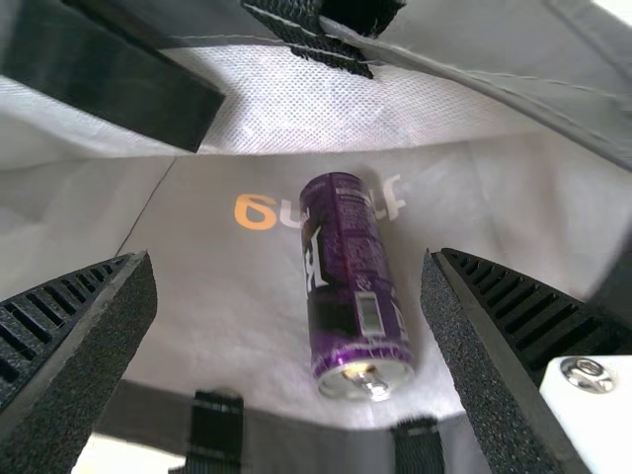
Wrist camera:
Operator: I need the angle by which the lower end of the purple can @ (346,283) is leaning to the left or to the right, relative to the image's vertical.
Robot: 10° to the right
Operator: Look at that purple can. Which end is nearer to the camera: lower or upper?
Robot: The lower end
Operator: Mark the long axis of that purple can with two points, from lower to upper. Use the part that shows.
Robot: (367,401) and (327,173)
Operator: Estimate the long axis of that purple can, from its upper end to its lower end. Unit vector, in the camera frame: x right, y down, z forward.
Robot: (0.09, 0.75, -0.66)
